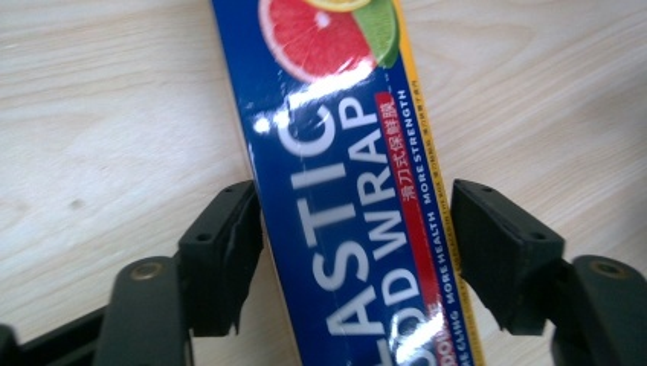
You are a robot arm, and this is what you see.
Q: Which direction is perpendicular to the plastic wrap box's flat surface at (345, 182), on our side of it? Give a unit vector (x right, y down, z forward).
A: (0.13, -0.05, -0.99)
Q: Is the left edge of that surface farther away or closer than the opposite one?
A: closer
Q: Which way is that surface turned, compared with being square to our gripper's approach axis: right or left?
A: right
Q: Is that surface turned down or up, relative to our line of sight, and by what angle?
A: up by 3°
